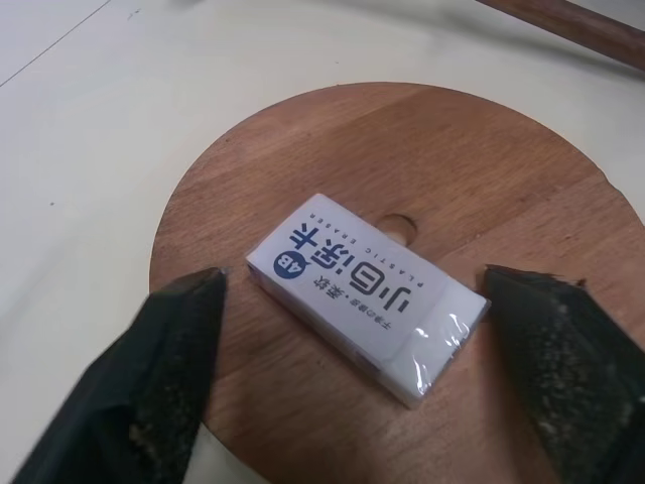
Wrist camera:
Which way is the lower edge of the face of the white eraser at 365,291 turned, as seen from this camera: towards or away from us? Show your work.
Normal (right, down, forward): (-0.04, -0.53, -0.85)
Result: towards
